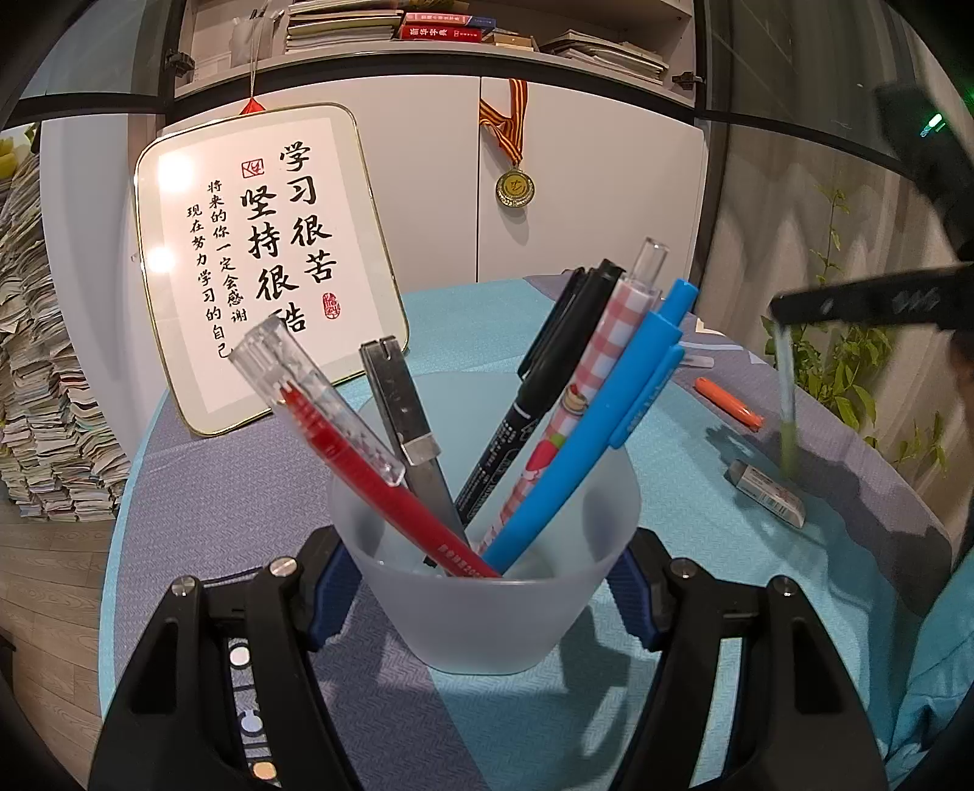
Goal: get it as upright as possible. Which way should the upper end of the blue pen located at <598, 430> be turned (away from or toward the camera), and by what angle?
Turn it 14° toward the camera

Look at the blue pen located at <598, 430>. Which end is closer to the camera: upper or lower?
The upper end

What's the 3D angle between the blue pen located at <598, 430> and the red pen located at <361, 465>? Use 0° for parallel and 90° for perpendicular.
52°

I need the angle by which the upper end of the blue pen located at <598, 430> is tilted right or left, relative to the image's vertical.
36° right

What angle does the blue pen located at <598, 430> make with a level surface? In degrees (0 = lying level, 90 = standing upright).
66°

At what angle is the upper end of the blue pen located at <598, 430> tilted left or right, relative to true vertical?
20° right

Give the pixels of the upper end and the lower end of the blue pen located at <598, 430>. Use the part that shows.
<692, 285> and <491, 566>

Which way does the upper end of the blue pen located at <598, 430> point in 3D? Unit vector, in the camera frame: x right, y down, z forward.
(0.42, -0.79, -0.45)

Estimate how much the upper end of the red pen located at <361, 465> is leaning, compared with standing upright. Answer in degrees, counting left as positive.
27

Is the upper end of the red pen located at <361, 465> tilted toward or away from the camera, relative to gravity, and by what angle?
14° away from the camera

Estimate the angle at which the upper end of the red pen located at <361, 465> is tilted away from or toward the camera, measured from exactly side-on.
32° toward the camera

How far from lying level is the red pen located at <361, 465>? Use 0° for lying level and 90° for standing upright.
60°

